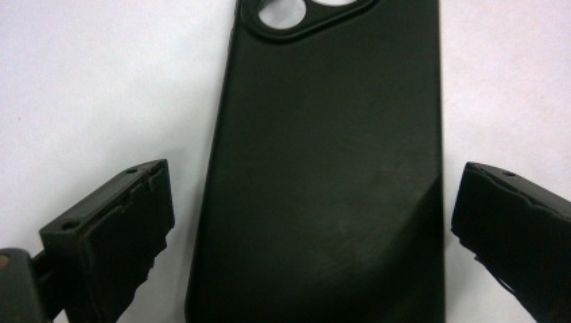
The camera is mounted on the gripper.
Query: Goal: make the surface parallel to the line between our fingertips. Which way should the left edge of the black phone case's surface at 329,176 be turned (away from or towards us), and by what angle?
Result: 0 degrees
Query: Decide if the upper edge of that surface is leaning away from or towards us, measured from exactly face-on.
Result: Away
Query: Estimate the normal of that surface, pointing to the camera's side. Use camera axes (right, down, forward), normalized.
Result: [-0.01, -0.22, -0.97]
